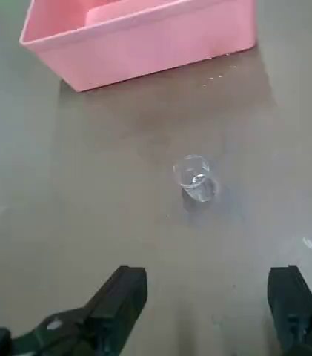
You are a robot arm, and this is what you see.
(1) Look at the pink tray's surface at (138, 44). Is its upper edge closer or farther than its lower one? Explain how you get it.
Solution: Normal (right, down, forward): x=0.06, y=0.91, z=-0.40
Result: closer
